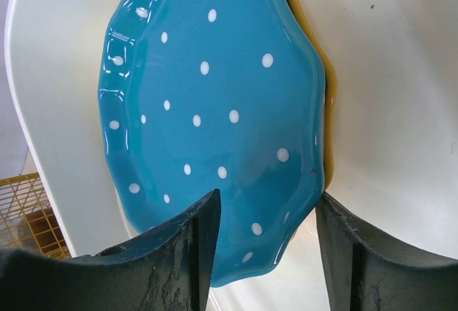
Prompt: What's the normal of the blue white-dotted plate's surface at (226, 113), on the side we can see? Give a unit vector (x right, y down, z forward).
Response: (-0.67, 0.15, -0.72)

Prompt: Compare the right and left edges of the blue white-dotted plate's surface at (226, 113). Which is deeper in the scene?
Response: Left

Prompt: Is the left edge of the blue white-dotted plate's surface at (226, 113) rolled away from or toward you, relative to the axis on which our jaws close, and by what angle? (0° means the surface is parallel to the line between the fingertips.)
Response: 34 degrees away

